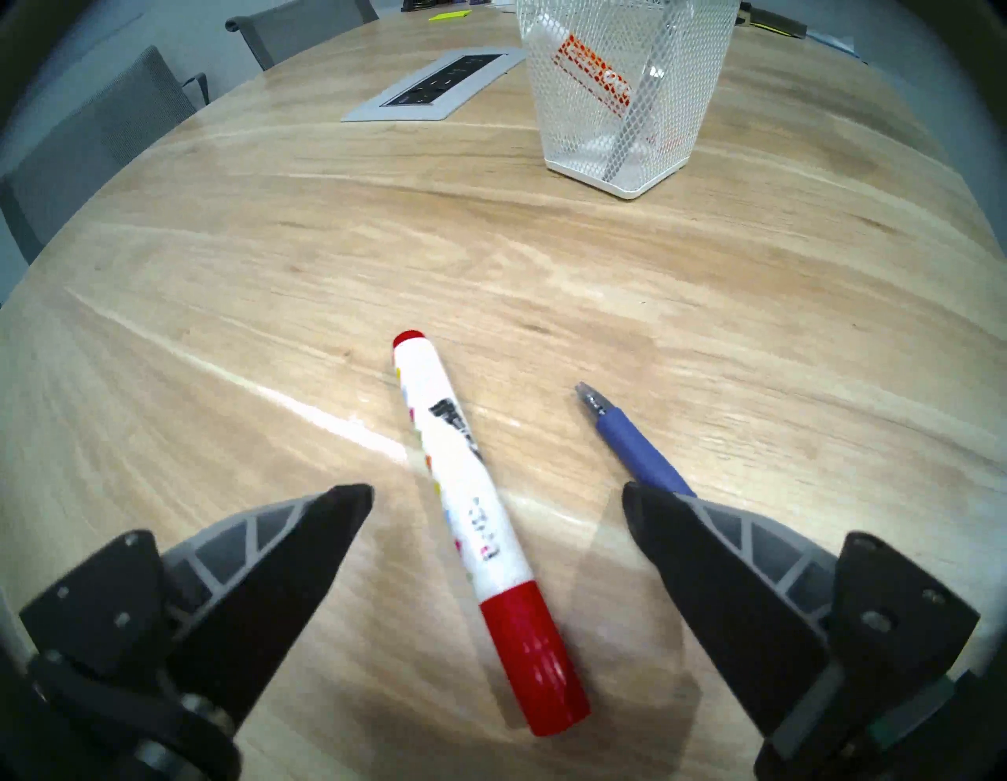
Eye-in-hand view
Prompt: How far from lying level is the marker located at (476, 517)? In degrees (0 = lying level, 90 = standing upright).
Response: 2 deg

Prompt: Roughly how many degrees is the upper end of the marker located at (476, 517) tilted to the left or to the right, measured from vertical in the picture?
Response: to the left by 22 deg

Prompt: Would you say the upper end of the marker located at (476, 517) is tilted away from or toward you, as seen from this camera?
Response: away from me

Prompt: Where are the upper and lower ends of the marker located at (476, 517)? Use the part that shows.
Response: (404, 331) and (567, 728)

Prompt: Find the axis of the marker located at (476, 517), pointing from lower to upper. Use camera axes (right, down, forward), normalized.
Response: (-0.40, -0.77, 0.50)

